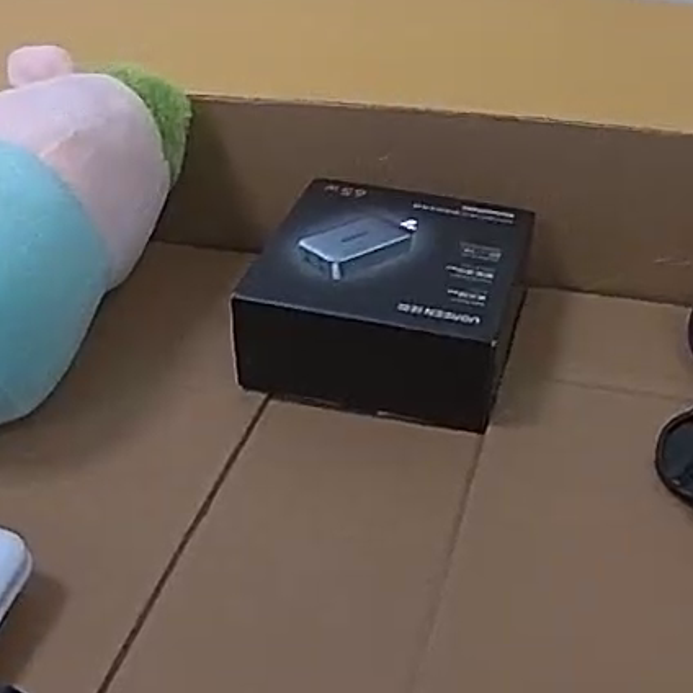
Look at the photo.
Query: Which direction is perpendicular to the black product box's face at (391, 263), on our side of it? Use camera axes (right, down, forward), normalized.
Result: [-0.01, -0.78, -0.62]
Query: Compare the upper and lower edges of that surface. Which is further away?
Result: the upper edge
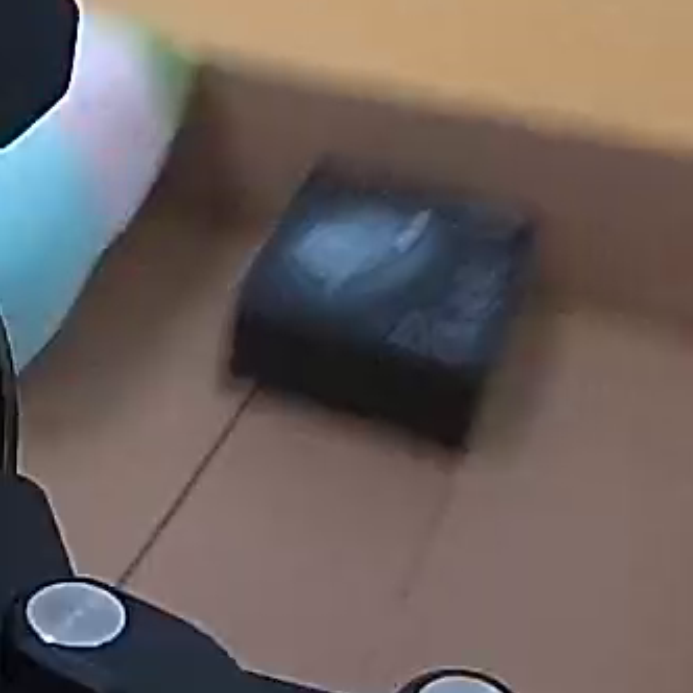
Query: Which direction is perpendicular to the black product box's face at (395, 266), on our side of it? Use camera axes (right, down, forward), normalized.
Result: [0.15, -0.72, -0.67]
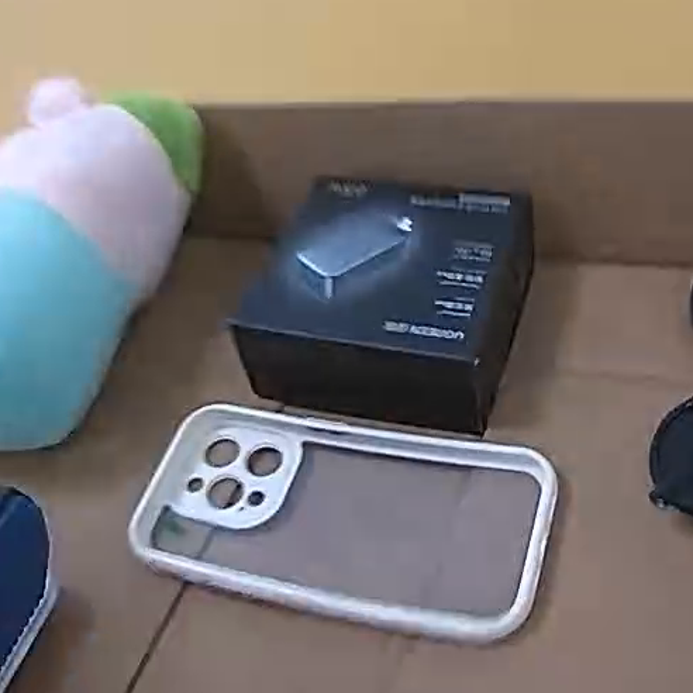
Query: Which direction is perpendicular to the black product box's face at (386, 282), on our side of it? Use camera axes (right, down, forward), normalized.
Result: [-0.18, -0.67, -0.72]
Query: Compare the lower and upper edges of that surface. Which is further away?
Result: the upper edge
